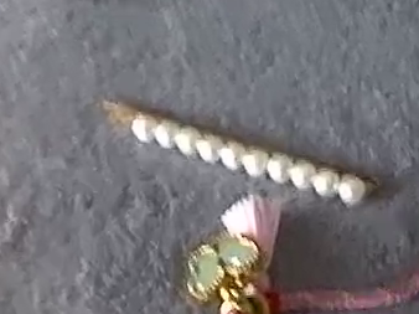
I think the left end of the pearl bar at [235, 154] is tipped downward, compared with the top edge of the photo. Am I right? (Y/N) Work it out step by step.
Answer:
Ends: left [99, 111]; right [372, 194]
Result: N
